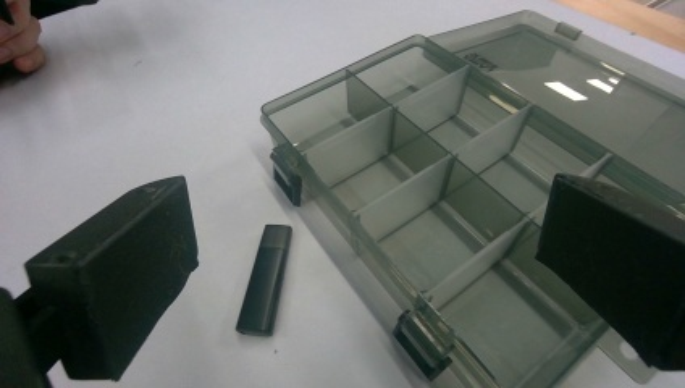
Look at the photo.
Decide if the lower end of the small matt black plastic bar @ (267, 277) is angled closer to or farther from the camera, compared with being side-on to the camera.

Closer to the camera.

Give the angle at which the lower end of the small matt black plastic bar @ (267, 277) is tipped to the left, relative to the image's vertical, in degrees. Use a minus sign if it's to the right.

14

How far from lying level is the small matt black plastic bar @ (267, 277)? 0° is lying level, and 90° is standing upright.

1°.

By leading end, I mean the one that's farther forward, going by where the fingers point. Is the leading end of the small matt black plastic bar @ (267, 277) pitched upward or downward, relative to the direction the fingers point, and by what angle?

36° upward.

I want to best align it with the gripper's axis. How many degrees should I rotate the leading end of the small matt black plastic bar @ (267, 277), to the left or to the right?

Turn it 7° to the left.

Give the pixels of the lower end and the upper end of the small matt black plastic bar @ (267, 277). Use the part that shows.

(253, 335) and (279, 224)

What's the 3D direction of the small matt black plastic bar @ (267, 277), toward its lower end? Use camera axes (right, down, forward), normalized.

(-0.10, 0.80, -0.59)

